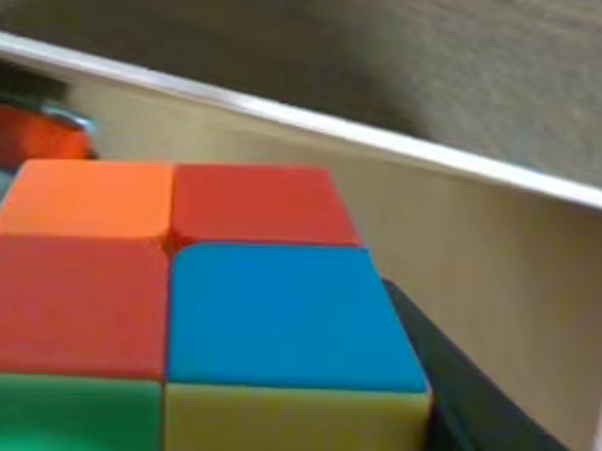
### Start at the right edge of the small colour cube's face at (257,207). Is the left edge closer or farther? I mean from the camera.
Closer

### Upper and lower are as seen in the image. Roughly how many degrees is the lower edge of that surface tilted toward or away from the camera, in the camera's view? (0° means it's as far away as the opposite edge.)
59 degrees toward the camera

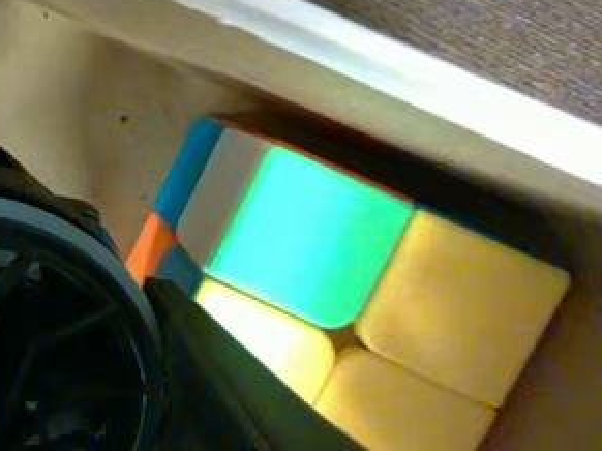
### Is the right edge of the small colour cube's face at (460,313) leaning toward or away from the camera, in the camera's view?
Away from the camera

